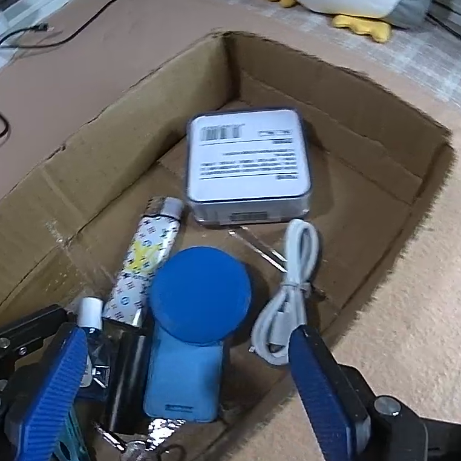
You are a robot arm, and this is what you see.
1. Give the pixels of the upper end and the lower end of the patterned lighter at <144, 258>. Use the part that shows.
<172, 196> and <115, 321>
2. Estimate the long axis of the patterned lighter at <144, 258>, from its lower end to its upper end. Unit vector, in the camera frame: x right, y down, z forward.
[0.29, -0.83, 0.48]
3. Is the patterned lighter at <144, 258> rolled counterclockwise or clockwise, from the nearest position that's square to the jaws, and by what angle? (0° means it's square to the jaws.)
27° clockwise.
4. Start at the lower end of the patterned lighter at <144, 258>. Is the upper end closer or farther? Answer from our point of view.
Farther.
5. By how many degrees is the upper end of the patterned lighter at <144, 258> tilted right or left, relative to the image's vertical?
25° right.
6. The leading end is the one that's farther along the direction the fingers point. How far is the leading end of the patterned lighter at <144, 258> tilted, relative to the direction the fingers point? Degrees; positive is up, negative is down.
47
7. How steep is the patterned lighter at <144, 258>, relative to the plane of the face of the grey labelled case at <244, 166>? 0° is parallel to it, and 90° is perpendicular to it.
5°.
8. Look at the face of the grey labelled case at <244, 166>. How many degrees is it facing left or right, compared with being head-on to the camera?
6° left.
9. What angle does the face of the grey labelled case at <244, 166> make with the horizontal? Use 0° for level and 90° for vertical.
1°.
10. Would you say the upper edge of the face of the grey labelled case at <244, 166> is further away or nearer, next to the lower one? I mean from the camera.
Further away.
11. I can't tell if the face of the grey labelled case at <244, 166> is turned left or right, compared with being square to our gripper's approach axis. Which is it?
Left.
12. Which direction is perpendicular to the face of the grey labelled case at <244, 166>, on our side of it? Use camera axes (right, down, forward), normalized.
[-0.11, -0.45, -0.88]
